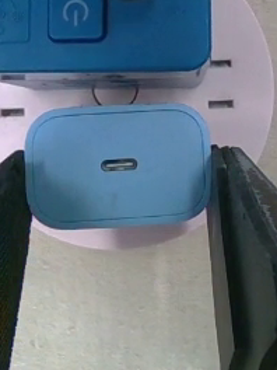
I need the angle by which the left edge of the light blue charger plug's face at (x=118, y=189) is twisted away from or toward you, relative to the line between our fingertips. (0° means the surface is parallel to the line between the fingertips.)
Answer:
2° toward
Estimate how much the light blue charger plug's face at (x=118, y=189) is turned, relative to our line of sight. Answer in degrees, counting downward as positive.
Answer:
7
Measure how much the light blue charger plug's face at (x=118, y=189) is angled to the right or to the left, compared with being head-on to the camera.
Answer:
2° left
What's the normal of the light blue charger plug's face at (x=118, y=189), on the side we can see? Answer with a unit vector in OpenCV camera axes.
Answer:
(0.01, 0.12, -0.99)
